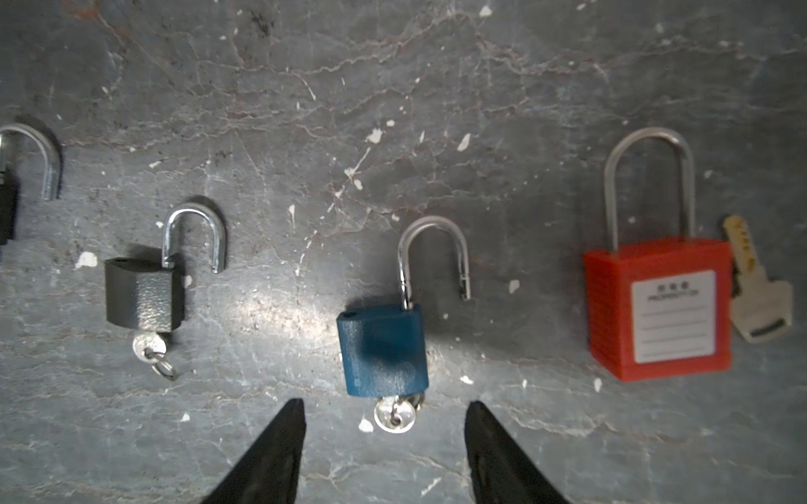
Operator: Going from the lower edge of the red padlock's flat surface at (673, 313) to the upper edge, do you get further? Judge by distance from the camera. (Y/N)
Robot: N
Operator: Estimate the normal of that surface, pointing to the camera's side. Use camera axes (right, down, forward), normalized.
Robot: x=-0.03, y=0.17, z=-0.98
